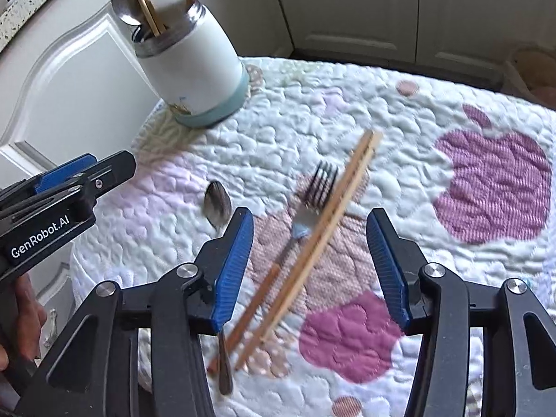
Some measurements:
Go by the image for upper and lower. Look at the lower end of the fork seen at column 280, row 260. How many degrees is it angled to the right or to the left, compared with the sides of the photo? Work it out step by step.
Ends: lower column 225, row 351; upper column 333, row 166
Result: 30 deg left.
